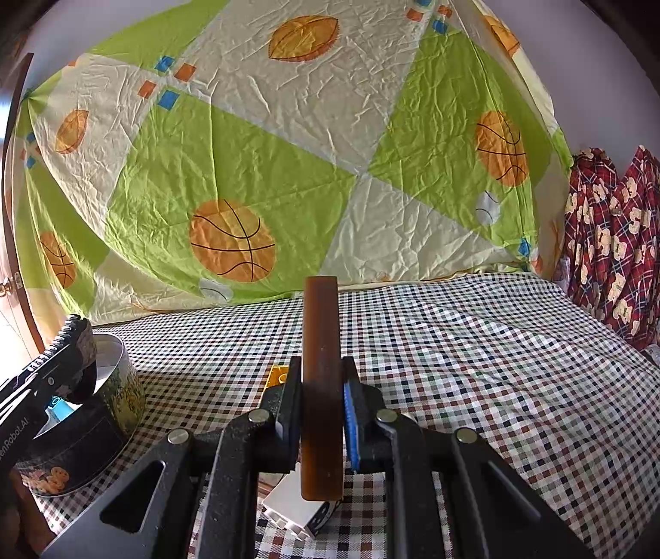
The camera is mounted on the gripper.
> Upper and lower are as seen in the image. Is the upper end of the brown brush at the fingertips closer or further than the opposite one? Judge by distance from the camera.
Further.
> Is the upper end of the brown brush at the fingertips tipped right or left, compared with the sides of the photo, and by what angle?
Left by 1°.
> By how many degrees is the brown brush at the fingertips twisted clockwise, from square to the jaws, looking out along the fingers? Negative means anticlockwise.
-1
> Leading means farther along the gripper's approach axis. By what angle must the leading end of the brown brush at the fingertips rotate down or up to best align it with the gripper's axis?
Turn it down by 46°.
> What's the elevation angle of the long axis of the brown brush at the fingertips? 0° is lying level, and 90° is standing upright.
39°.
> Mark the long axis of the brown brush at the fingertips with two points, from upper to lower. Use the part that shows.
column 320, row 276 and column 322, row 500
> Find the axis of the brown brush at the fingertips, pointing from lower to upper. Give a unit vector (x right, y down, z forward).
(-0.03, -0.84, 0.54)
